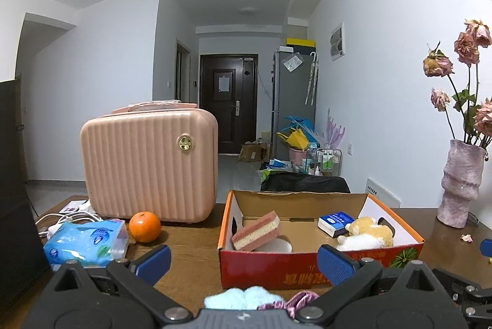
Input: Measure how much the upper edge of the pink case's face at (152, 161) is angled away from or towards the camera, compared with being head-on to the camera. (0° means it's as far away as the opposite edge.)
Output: 14 degrees towards the camera
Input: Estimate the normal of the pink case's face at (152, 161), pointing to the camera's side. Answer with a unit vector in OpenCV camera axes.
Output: (0.01, 0.23, -0.97)
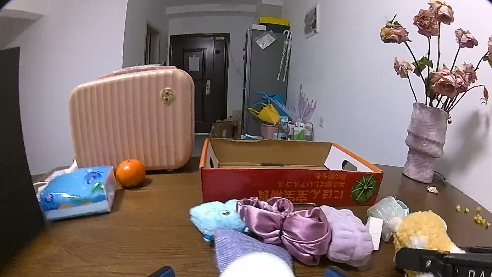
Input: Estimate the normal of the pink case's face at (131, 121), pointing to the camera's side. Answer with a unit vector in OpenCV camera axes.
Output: (0.14, 0.20, -0.97)
